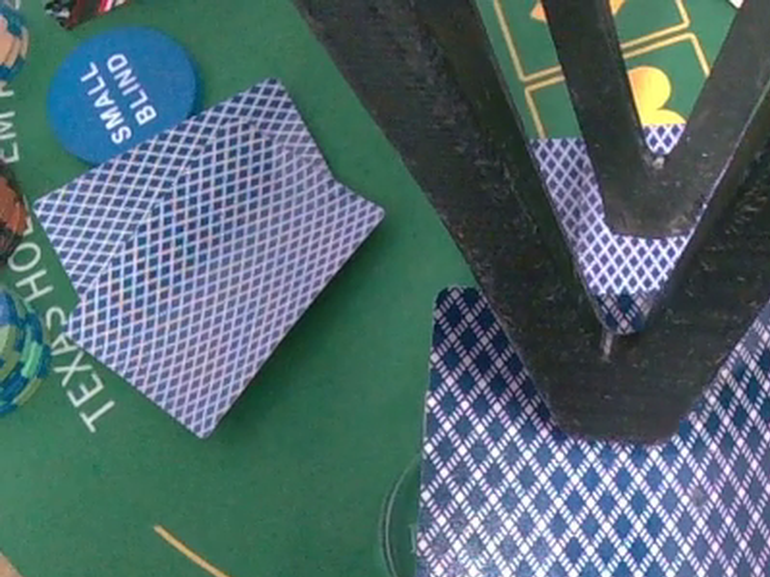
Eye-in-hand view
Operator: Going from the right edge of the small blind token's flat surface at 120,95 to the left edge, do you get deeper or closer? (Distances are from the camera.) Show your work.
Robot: Normal (right, down, forward): [-0.33, -0.39, -0.86]
Result: Deeper
